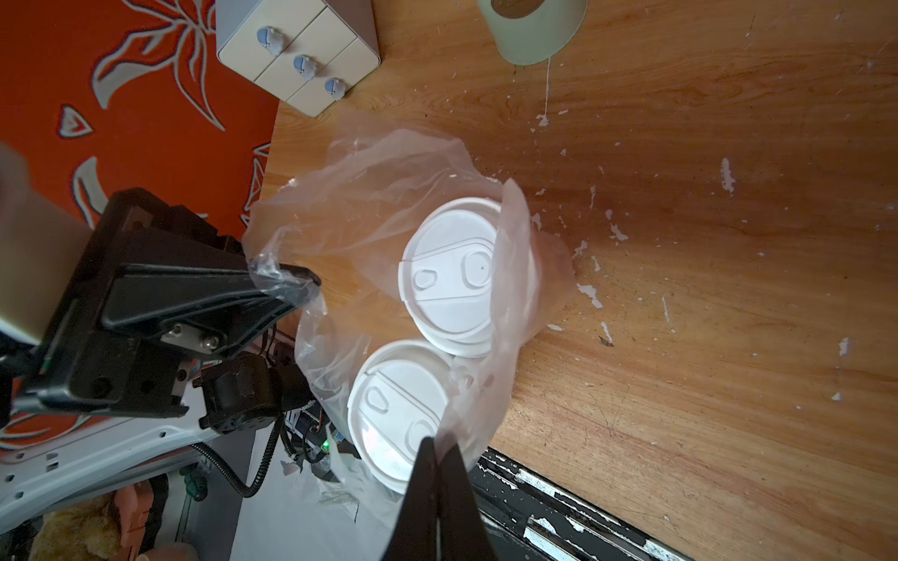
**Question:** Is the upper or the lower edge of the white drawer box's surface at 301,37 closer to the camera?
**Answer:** upper

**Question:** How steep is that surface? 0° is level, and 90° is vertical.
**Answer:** 89°

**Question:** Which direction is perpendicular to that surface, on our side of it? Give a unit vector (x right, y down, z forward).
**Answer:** [0.21, 0.95, -0.22]

